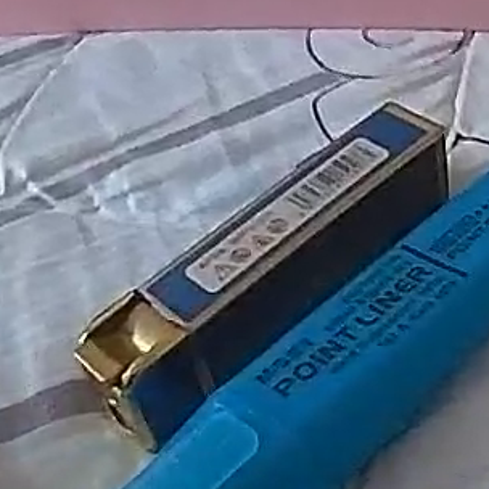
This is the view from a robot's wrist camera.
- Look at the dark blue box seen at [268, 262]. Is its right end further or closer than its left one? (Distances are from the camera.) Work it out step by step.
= Ends: right [440, 124]; left [99, 402]
Axis, left to right (right, down, forward): x=0.73, y=-0.58, z=0.35
Result: further
